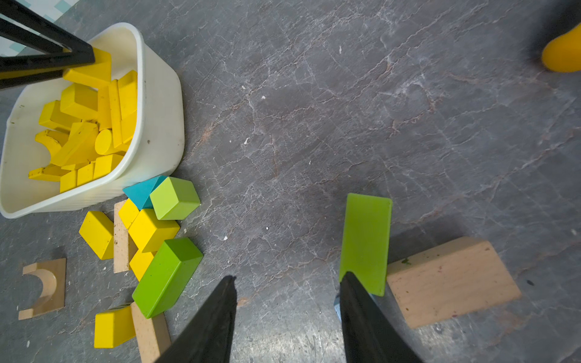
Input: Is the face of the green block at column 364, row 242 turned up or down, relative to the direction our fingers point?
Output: Up.
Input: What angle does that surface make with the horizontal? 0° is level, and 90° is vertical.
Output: 1°.
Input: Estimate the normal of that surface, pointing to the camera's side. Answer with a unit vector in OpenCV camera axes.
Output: (-0.33, -0.17, -0.93)
